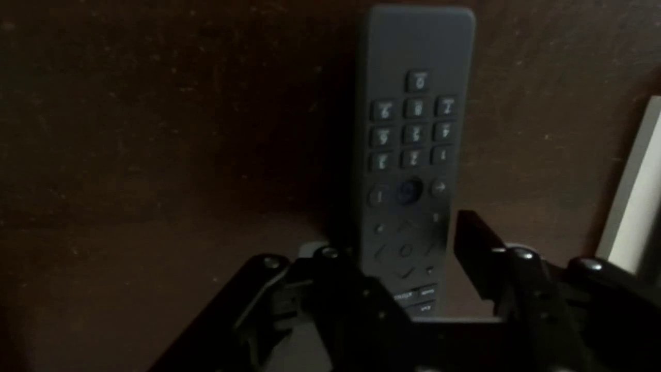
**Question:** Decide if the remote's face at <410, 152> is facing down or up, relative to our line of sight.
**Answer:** down

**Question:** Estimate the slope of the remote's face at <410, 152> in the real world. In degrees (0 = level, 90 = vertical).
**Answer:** 5°

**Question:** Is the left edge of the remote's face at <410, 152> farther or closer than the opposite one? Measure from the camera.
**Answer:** closer

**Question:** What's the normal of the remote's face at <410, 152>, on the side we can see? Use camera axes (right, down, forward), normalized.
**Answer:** x=0.30, y=0.28, z=-0.91

